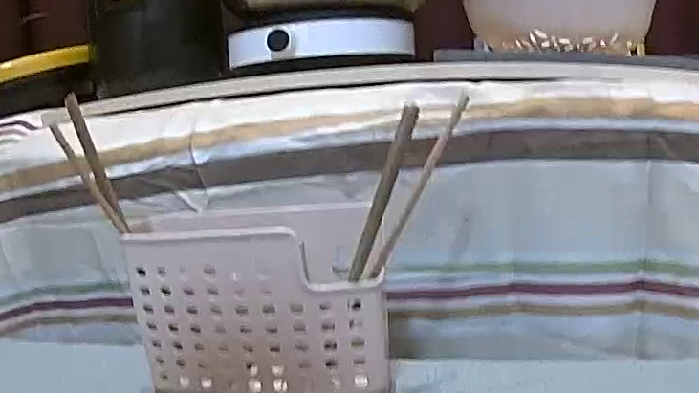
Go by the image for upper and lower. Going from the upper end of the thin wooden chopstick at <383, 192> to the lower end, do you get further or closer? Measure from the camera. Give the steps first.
Ends: lower <352, 282>; upper <414, 103>
Axis, upper to lower (right, down, forward): (-0.23, 0.77, 0.60)
Result: Further.
